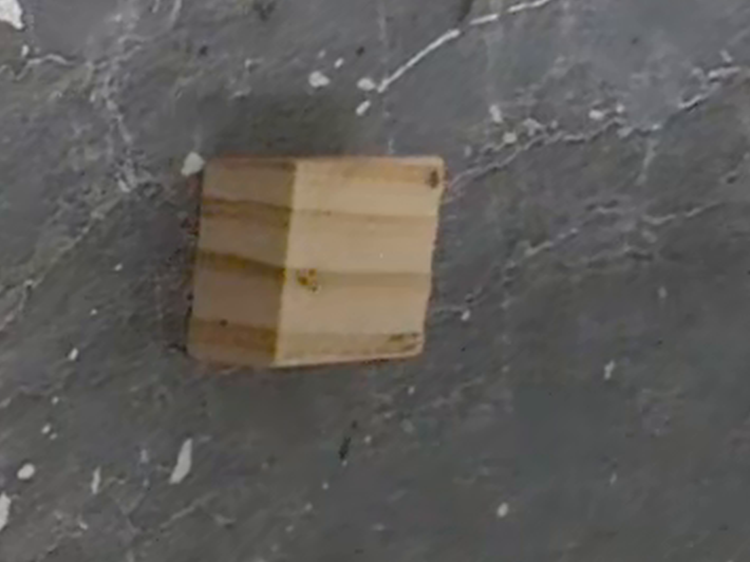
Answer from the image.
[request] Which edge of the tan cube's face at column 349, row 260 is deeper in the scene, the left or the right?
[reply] the right edge
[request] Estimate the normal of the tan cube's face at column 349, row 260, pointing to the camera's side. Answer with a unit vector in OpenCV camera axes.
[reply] x=0.82, y=0.10, z=-0.56
